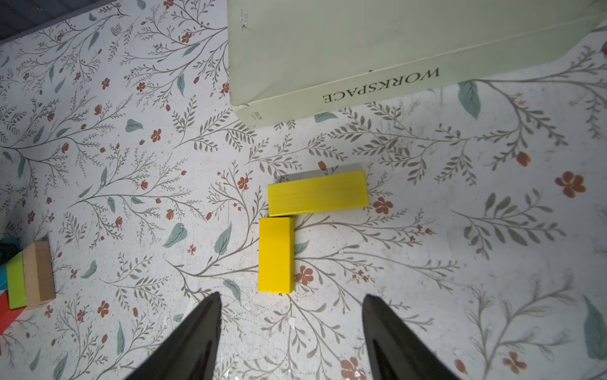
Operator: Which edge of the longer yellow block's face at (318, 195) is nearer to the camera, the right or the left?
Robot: right
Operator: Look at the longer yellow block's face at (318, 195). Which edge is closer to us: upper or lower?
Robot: lower
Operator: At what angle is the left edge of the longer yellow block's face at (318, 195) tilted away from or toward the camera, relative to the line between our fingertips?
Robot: 15 deg away
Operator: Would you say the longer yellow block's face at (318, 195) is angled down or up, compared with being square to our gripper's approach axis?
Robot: up
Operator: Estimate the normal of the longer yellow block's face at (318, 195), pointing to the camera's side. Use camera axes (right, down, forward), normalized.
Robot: (-0.23, -0.18, -0.96)
